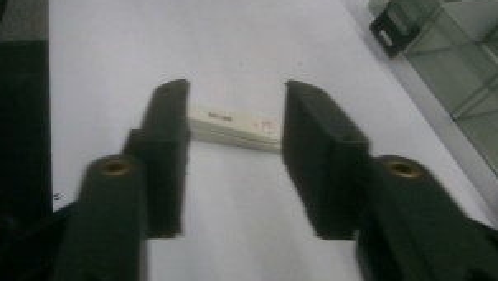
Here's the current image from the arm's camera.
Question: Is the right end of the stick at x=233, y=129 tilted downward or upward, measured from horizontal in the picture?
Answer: down

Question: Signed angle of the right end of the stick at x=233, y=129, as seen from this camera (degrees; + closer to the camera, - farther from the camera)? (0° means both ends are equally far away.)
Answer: -7

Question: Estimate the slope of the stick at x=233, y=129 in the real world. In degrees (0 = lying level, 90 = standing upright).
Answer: 2°

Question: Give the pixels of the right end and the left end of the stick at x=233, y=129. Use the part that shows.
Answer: x=282, y=137 and x=186, y=120

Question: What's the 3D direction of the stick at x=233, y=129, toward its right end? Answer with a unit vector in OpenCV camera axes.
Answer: (0.97, 0.16, 0.16)

